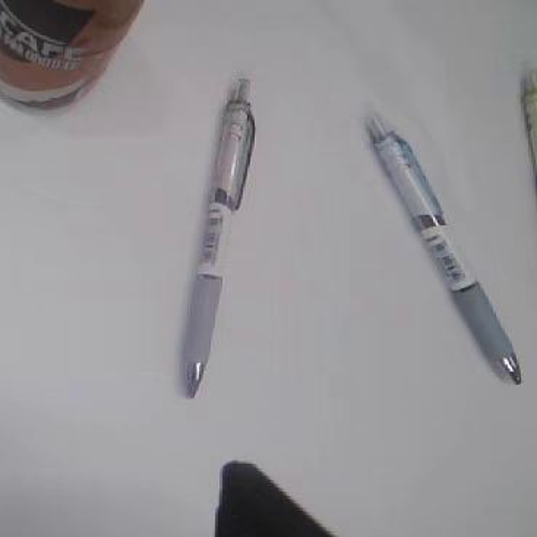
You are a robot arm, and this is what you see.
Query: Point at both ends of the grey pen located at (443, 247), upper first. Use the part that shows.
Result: (375, 115) and (515, 385)
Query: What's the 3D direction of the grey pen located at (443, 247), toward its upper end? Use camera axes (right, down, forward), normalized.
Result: x=-0.46, y=-0.89, z=-0.09
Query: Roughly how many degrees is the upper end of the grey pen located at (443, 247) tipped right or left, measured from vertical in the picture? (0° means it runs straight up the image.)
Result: 27° left
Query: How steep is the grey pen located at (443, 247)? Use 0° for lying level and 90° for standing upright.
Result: 1°
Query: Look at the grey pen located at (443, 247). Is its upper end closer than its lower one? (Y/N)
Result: Y
